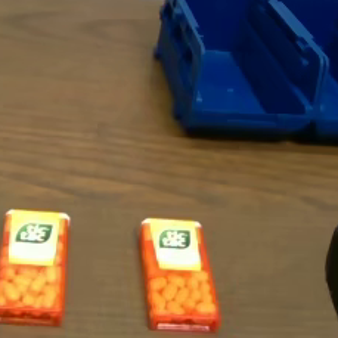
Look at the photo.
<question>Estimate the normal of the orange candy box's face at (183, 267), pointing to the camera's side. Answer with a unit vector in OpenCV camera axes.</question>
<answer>(0.17, -0.68, -0.71)</answer>
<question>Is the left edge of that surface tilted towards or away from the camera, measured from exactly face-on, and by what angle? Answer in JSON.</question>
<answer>{"direction": "towards", "degrees": 14}</answer>
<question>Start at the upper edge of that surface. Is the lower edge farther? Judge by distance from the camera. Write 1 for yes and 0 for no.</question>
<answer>0</answer>
